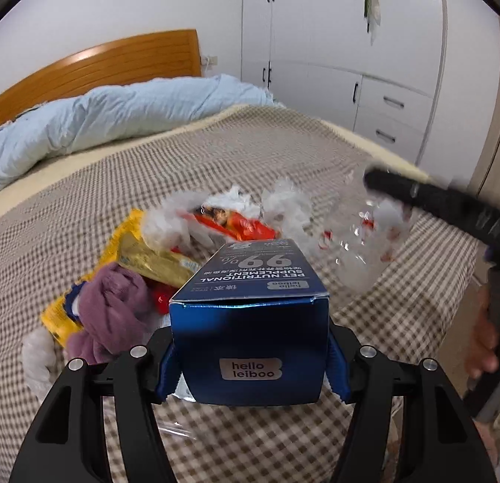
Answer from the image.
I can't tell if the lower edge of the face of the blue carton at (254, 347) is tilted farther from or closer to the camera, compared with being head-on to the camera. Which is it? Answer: farther from the camera
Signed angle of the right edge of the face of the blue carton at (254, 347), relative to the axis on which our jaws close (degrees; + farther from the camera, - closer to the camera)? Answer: -3
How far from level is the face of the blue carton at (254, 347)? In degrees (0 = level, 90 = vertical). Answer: 55°
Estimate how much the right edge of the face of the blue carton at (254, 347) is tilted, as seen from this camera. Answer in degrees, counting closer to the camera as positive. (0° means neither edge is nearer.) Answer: 2
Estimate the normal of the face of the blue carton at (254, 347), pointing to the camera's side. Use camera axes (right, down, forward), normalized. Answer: x=-0.05, y=0.16, z=-0.99
